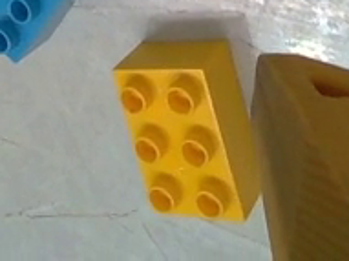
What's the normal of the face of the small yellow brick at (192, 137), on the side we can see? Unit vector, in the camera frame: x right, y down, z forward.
x=-0.39, y=0.49, z=-0.78
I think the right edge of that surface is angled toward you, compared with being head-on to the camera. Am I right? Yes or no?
yes
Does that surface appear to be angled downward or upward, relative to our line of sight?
down
